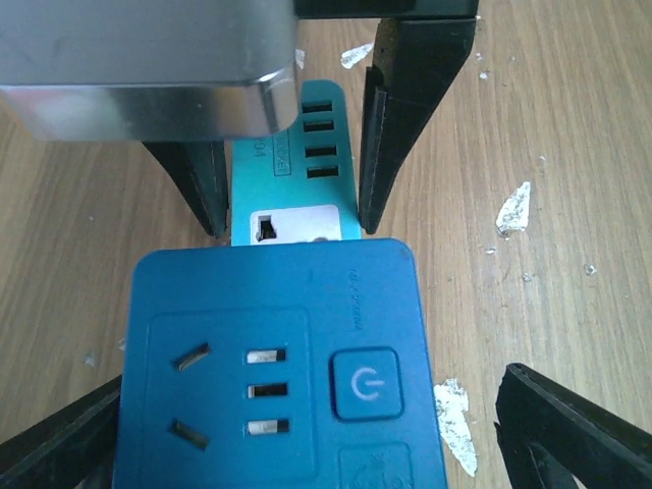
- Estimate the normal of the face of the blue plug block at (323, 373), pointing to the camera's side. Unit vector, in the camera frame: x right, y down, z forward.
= (0.01, -0.36, -0.93)
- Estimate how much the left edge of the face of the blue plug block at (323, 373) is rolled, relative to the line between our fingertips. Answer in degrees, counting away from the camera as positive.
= -1
